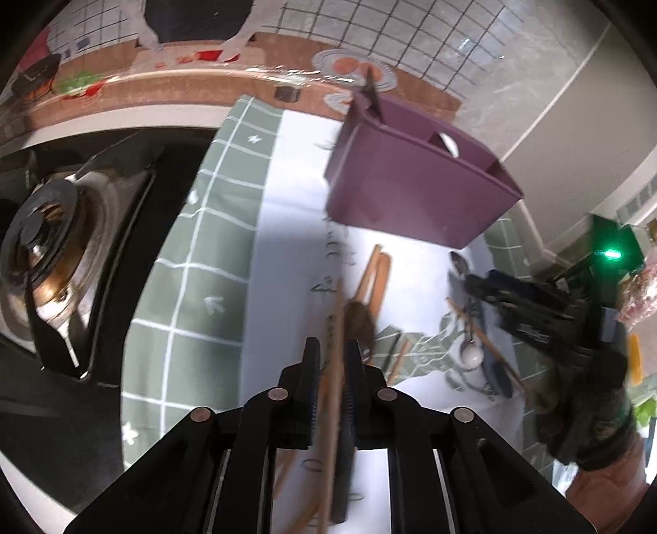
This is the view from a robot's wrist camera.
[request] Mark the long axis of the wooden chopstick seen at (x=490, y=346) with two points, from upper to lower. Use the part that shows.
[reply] (x=447, y=298) and (x=530, y=395)
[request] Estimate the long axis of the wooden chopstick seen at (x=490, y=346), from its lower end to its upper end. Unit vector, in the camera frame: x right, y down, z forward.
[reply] x=-0.70, y=-0.68, z=0.19
